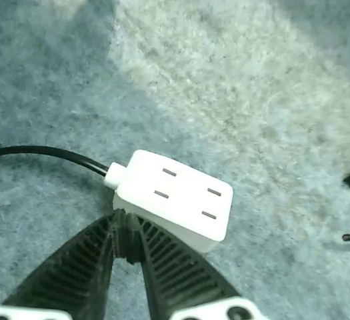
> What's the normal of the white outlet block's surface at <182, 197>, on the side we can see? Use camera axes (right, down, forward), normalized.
[0.14, -0.25, -0.96]
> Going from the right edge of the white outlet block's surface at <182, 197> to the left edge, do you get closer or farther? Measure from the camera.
Closer
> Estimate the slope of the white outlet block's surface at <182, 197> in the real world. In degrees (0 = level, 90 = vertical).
14°
